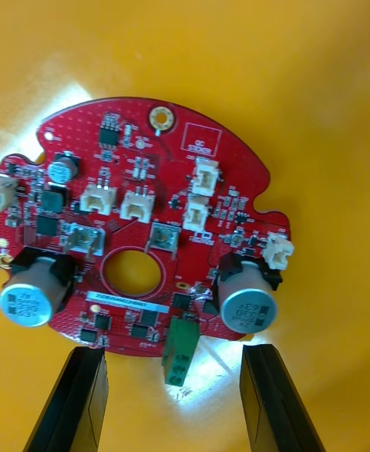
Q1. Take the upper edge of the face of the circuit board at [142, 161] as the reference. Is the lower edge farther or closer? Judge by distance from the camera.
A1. Farther

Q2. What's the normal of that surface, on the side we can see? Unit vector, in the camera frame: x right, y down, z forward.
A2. [0.00, 0.44, -0.90]

